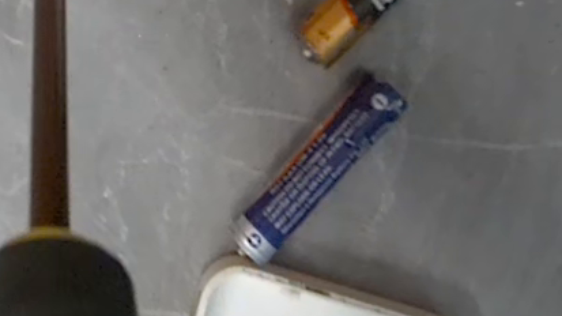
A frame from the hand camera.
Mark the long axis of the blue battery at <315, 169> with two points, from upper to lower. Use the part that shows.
<390, 84> and <241, 253>

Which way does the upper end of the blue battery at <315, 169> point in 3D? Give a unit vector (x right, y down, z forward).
x=0.68, y=-0.73, z=-0.01

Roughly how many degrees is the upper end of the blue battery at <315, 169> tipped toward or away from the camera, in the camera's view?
0°.

